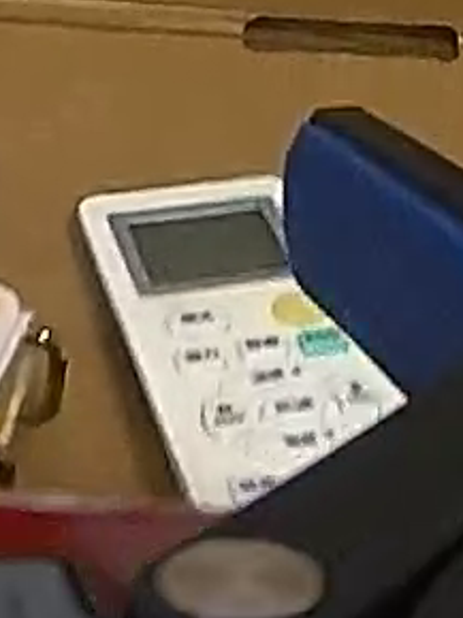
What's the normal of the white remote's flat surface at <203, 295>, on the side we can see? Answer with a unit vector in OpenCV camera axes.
(0.10, -0.79, -0.61)
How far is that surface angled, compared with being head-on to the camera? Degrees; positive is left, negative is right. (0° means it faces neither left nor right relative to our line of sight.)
-8
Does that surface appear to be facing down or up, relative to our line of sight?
Up.
